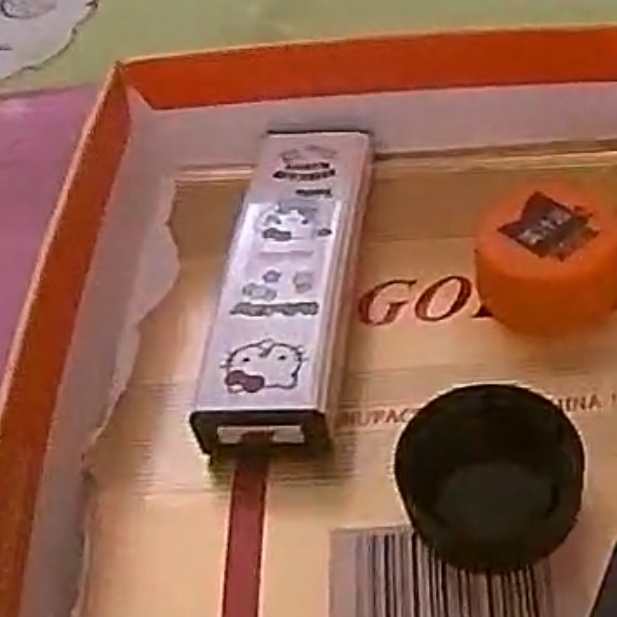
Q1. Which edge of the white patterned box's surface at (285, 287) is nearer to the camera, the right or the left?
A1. Right

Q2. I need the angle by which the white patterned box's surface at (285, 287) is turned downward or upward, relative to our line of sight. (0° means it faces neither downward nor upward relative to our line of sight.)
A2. 46° up

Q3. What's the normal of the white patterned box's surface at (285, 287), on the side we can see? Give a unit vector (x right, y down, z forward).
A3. [-0.15, -0.69, -0.70]

